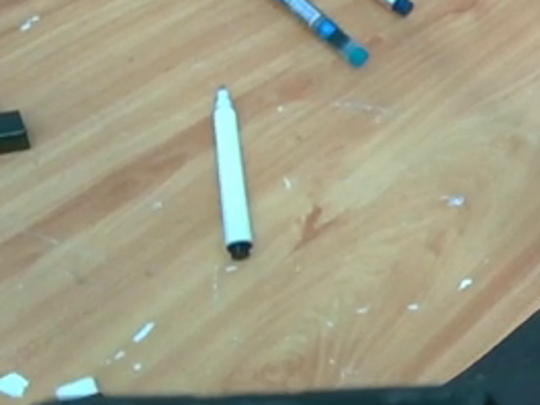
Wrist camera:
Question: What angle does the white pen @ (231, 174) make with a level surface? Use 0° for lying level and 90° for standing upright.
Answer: 2 degrees

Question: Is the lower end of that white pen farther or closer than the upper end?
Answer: closer

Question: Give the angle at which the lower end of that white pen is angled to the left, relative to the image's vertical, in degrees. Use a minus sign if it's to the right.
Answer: -6

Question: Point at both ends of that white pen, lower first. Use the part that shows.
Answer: (240, 258) and (222, 88)

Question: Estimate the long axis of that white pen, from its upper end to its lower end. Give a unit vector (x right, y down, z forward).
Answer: [0.11, 0.86, -0.50]

